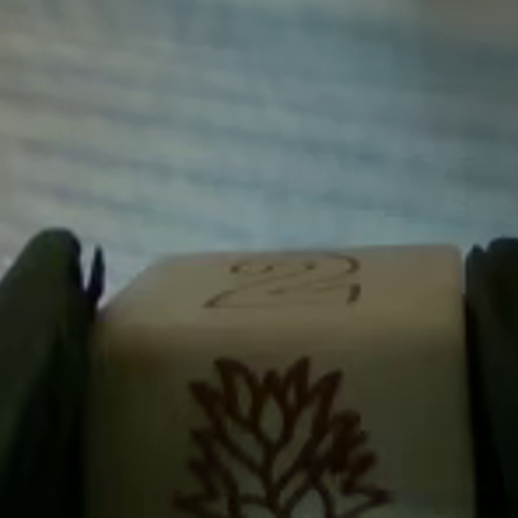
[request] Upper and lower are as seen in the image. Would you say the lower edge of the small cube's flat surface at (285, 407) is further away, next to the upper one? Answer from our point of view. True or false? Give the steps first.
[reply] Normal (right, down, forward): (-0.12, 0.22, -0.97)
Result: true
